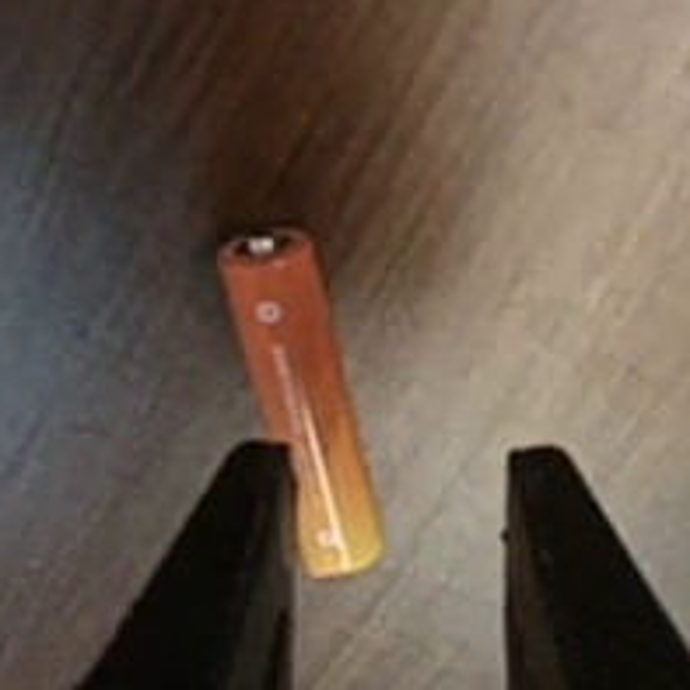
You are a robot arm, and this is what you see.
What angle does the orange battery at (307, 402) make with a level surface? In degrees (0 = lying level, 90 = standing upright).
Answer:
1 degree
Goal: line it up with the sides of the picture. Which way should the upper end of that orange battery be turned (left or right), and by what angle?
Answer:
Turn it right by 17 degrees
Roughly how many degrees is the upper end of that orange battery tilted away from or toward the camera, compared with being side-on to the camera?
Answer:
Toward by 29 degrees
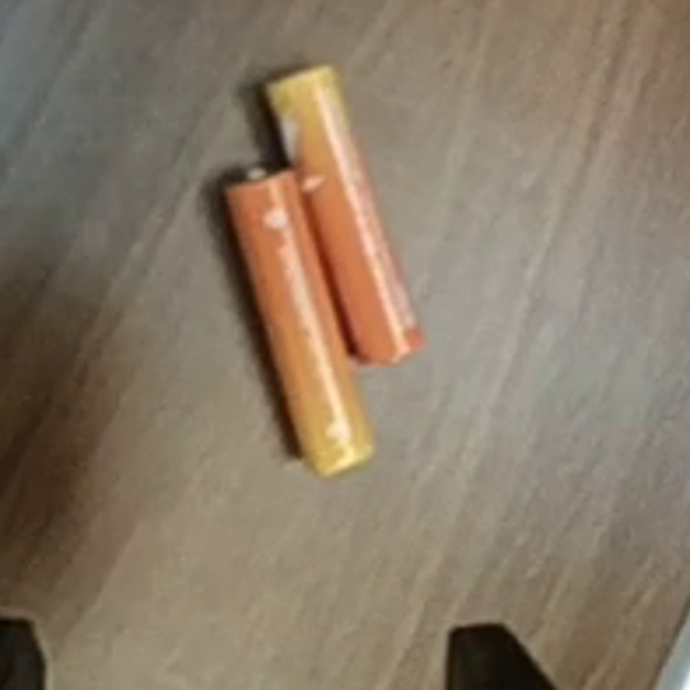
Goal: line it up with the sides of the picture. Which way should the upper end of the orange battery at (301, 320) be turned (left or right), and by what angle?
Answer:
Turn it right by 16 degrees
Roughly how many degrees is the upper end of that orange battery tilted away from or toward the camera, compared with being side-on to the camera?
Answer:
Toward by 10 degrees
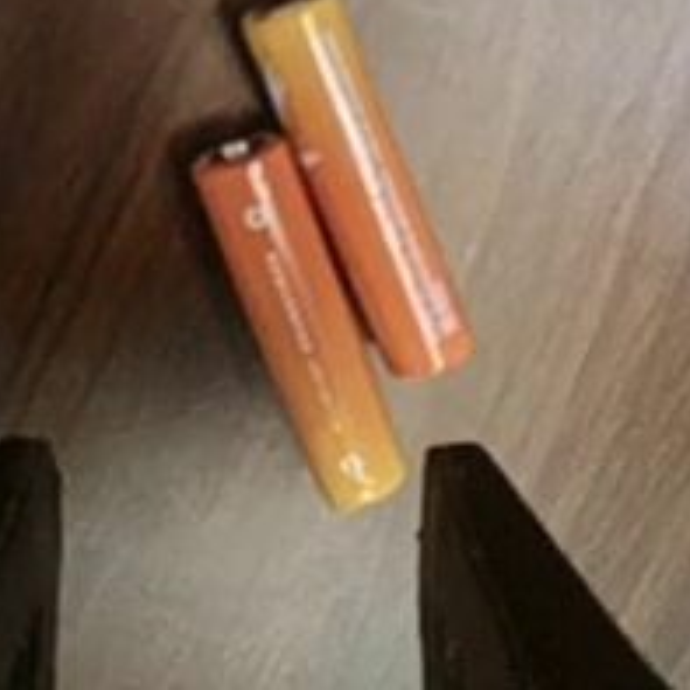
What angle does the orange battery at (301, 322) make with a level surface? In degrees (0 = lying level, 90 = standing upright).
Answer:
1 degree
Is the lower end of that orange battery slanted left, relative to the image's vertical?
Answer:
No
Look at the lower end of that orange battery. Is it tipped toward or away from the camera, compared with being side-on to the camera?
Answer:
Away
